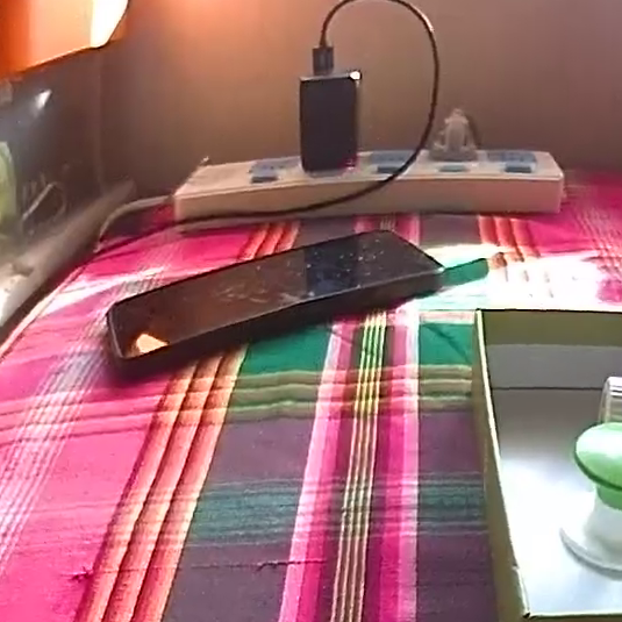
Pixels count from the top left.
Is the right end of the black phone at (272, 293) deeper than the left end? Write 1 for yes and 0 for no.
1

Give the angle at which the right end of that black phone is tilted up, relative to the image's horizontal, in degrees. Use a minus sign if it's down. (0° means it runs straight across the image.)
16

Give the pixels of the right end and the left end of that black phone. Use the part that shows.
(440, 253) and (107, 346)

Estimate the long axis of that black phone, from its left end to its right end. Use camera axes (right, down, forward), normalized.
x=0.94, y=-0.23, z=0.27

